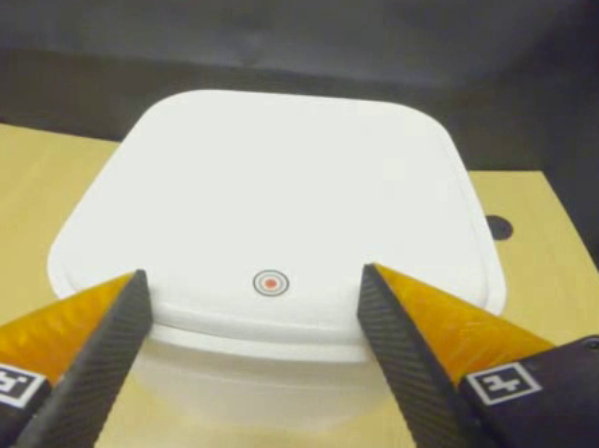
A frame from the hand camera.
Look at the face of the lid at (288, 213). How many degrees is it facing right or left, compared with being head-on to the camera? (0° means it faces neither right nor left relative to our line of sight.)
5 degrees right
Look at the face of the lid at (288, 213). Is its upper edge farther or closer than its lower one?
farther
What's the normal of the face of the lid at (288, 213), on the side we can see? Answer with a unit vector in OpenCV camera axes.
[0.08, -0.65, -0.76]
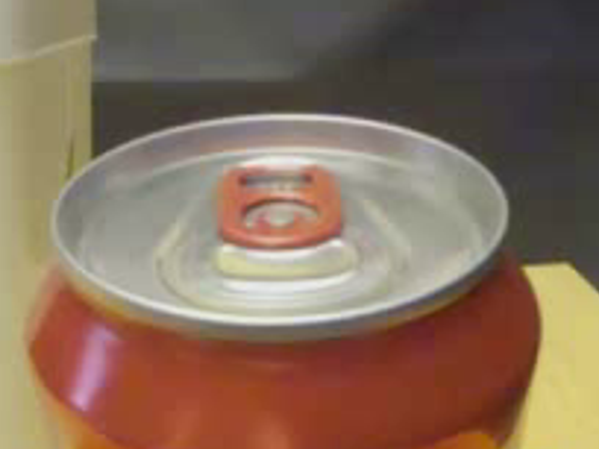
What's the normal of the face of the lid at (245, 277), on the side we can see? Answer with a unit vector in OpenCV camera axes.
[0.00, -0.82, -0.58]
